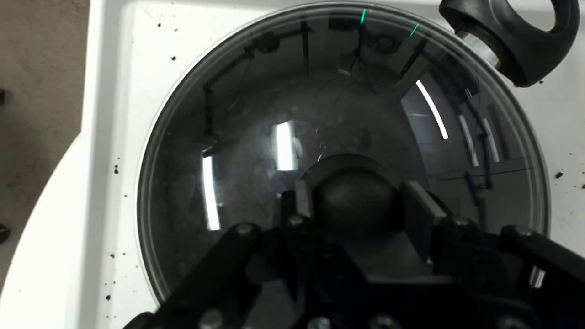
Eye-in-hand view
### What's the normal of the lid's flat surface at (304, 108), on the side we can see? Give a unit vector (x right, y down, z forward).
x=-0.01, y=-0.05, z=-1.00

